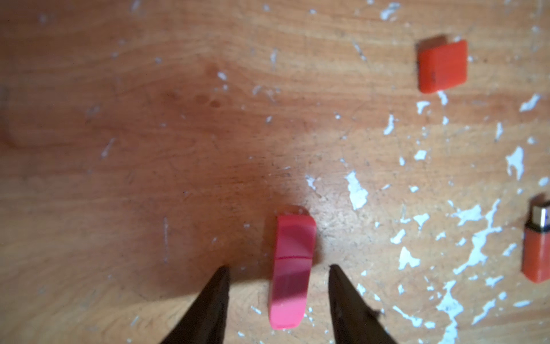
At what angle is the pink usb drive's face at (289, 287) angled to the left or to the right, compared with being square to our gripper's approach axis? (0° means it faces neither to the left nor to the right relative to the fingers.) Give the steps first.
Normal (right, down, forward): (0.14, 0.30, -0.94)
Fingers: (0.01, -0.47, 0.88)
Result: Right by 9 deg.
